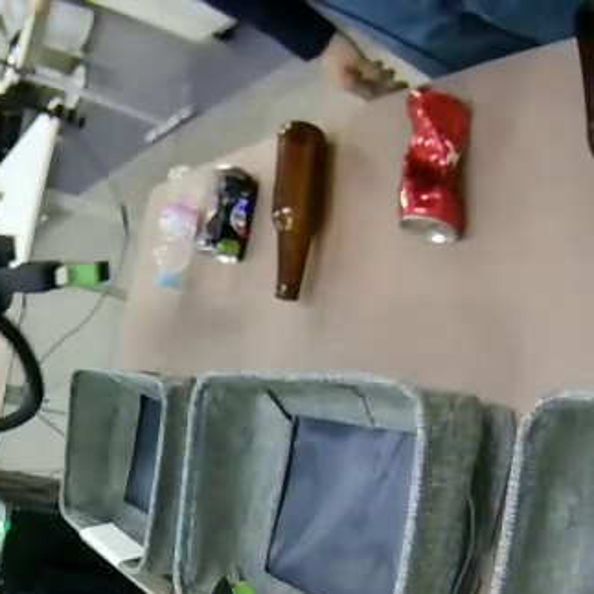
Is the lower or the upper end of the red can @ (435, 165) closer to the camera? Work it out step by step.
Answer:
Ends: upper (442, 91); lower (425, 240)
Axis, lower to upper (right, down, forward): [0.24, -0.96, 0.15]
Result: lower
